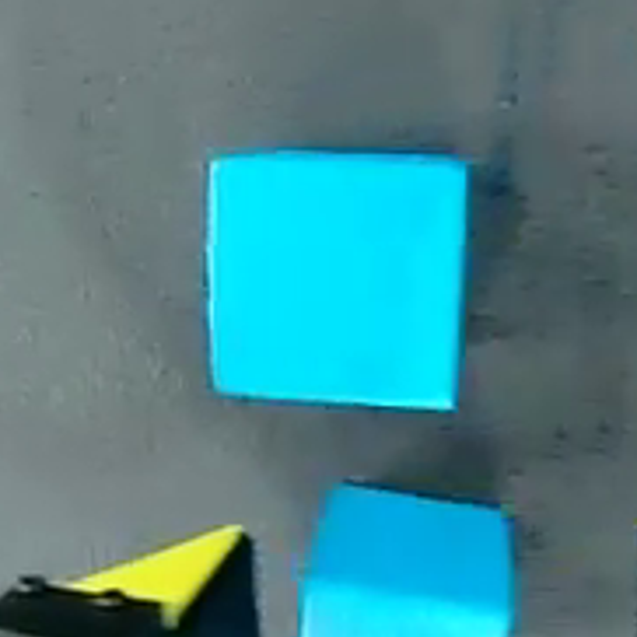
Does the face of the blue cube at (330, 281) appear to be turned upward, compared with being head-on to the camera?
no

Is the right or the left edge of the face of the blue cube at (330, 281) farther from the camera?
left

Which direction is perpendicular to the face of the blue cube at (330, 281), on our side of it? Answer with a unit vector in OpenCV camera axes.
x=-0.19, y=0.27, z=-0.94

